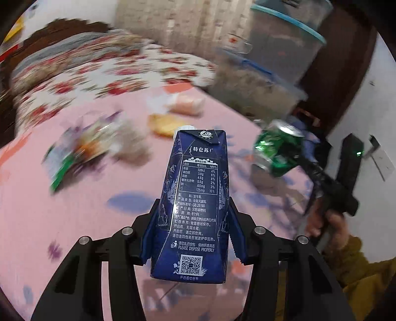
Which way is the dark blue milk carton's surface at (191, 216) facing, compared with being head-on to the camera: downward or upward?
up

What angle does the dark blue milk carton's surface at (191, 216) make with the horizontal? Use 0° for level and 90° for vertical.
14 degrees

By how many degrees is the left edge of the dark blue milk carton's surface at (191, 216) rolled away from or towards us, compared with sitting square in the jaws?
2 degrees towards

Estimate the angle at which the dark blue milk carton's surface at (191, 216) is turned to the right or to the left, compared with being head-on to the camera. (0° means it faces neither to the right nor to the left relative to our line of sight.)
2 degrees right

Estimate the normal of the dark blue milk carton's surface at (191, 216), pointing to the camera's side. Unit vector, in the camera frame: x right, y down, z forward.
x=0.07, y=-0.57, z=-0.82

